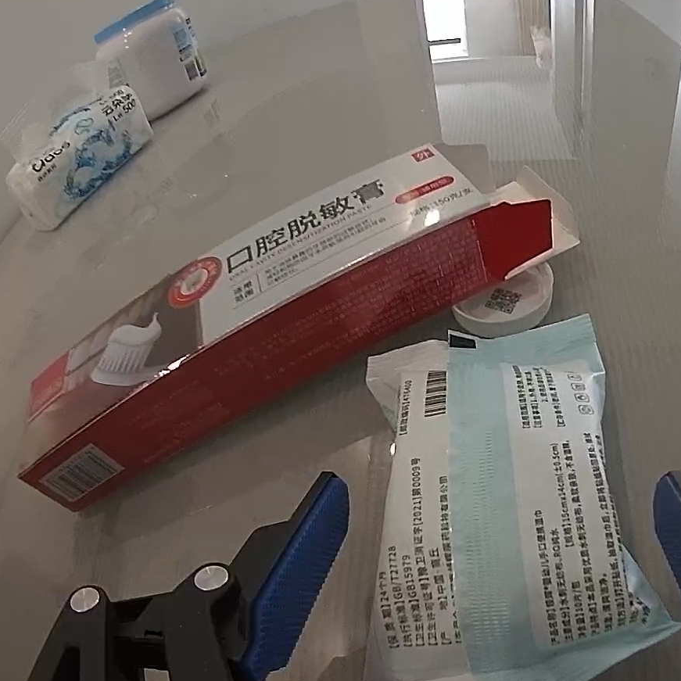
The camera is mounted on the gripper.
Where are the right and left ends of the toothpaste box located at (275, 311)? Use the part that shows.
(554, 171) and (28, 491)
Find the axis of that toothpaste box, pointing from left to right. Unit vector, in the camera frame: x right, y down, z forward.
(0.87, -0.48, -0.09)
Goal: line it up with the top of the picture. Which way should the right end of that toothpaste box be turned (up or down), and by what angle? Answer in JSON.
{"turn": "down", "degrees": 31}
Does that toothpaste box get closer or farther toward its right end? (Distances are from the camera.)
closer
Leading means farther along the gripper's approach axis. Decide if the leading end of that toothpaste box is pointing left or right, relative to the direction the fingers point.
right
